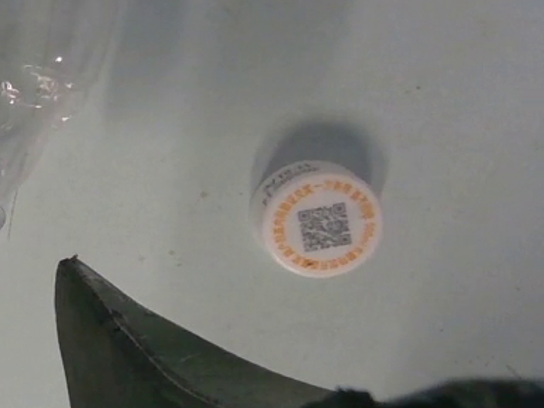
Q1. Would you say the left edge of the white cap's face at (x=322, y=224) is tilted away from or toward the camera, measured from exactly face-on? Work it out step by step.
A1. Normal (right, down, forward): x=0.23, y=0.24, z=-0.94
Result: Toward

